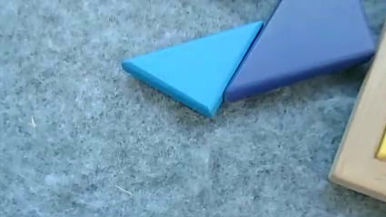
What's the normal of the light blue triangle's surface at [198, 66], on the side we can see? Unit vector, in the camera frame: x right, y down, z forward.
(-0.09, -0.35, -0.93)

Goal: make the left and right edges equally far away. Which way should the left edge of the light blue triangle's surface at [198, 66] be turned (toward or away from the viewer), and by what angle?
turn it 5° toward the viewer

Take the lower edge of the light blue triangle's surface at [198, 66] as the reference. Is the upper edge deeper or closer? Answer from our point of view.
deeper

